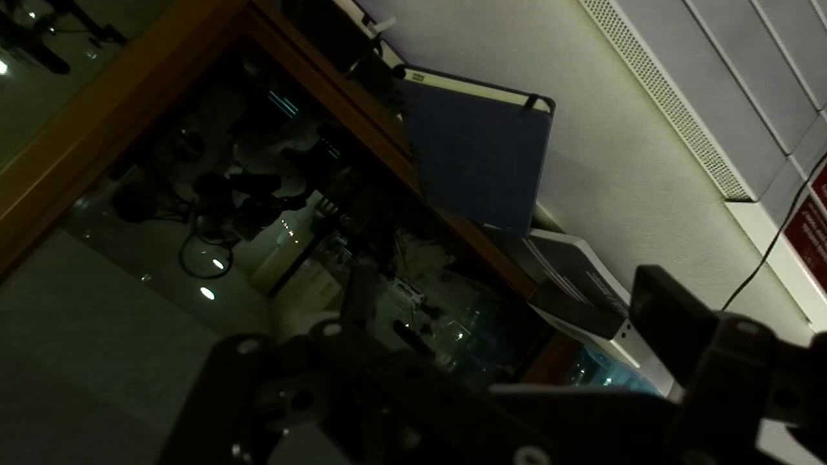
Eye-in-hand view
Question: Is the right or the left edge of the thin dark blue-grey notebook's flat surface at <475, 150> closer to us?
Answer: Right.

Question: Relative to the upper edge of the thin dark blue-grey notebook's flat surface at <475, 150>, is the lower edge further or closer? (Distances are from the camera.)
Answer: Further.

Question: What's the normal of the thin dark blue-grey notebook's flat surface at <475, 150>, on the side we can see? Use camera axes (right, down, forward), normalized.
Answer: x=-0.49, y=0.78, z=-0.39

